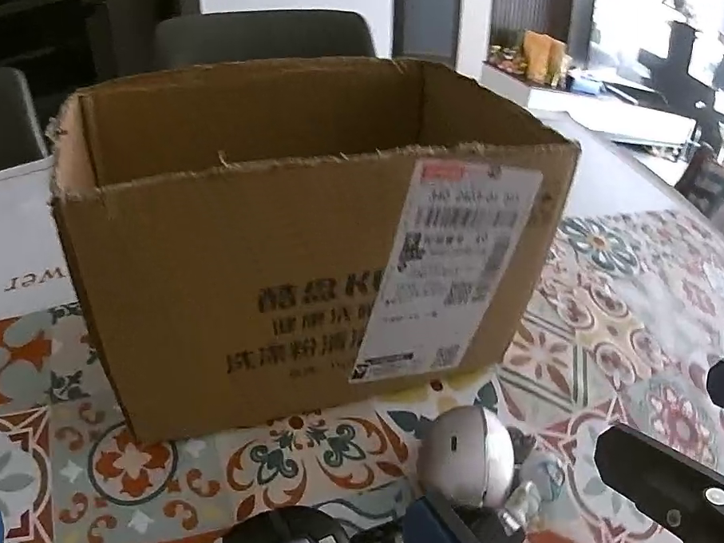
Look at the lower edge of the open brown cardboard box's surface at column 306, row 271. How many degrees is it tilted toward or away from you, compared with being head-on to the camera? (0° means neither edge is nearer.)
39° away from me
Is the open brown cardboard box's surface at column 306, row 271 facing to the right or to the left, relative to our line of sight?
to the right
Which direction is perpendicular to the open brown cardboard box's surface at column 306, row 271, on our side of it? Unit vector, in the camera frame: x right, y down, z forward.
[0.40, 0.60, -0.70]
